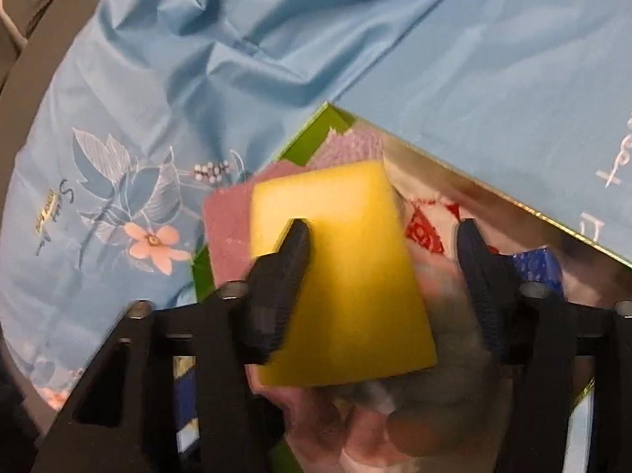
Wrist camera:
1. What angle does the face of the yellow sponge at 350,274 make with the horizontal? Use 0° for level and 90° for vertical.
32 deg.
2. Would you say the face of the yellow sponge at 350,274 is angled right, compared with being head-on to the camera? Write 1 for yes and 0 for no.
0
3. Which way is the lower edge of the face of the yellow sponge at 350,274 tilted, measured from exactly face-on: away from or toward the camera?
Toward.
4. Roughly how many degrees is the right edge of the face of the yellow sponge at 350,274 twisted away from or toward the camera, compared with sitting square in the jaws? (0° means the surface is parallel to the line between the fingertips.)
5 deg toward.
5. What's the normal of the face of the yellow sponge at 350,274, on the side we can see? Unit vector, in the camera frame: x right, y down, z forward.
[-0.26, -0.26, -0.93]
